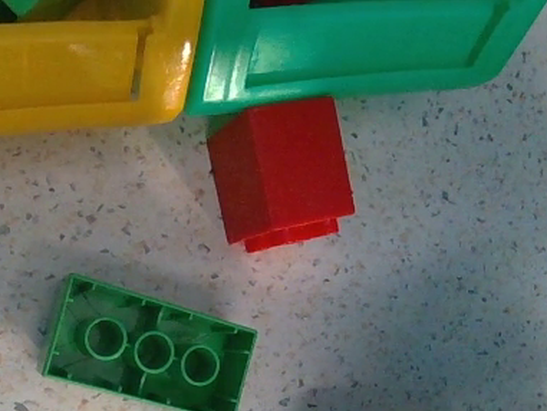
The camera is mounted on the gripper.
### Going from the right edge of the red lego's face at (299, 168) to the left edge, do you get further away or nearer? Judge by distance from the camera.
Nearer.

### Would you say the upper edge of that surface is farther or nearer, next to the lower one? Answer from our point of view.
Farther.

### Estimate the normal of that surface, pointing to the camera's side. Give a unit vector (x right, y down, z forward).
x=0.49, y=-0.19, z=-0.85

